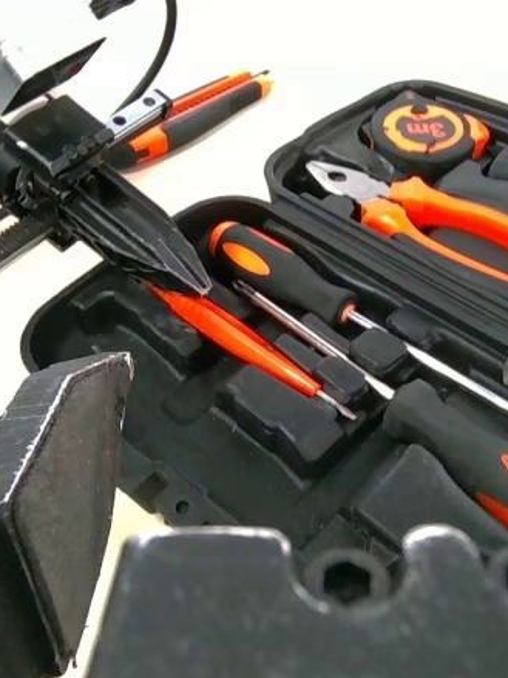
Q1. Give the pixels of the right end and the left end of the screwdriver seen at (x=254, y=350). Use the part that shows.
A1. (x=356, y=417) and (x=150, y=282)

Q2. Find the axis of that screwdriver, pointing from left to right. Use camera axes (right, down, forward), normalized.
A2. [0.75, 0.49, -0.44]

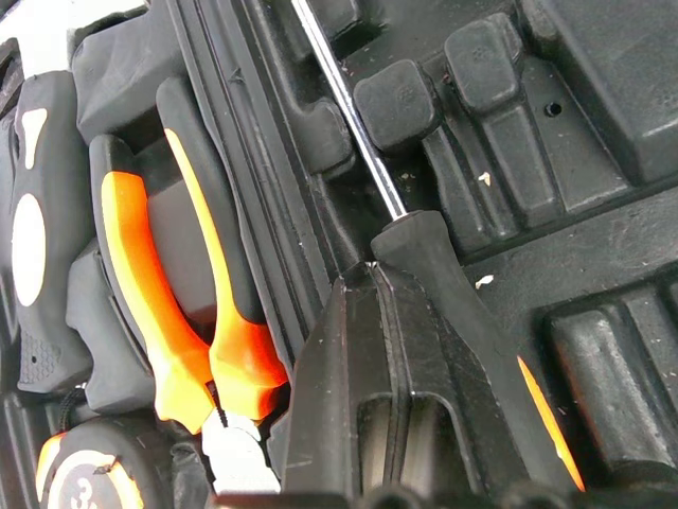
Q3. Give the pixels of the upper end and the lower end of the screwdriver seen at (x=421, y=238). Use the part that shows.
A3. (x=286, y=4) and (x=564, y=491)

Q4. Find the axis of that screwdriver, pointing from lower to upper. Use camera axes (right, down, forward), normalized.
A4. [-0.43, -0.86, 0.27]

